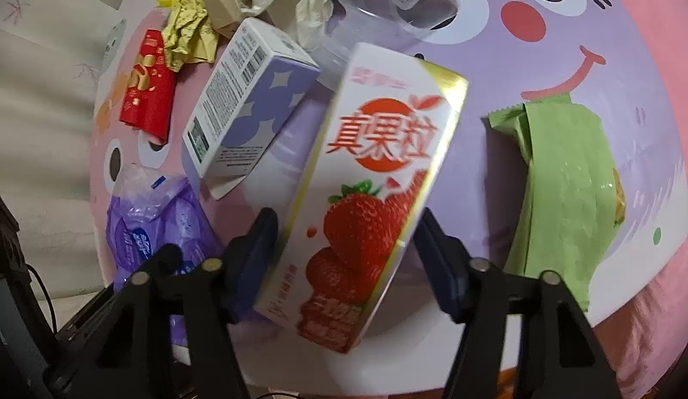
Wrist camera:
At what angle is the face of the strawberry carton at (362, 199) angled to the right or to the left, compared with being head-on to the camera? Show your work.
Normal (right, down, forward): [-0.26, 0.05, -0.96]
Result: 11 degrees left

